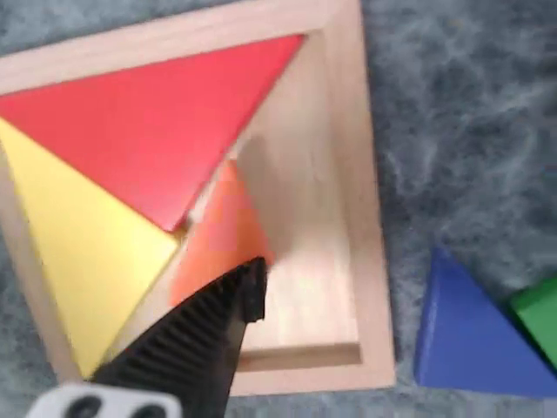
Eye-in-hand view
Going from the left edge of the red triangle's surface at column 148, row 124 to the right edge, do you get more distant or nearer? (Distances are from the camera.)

nearer

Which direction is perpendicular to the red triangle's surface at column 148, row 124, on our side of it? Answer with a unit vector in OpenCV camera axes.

[-0.13, 0.30, -0.94]

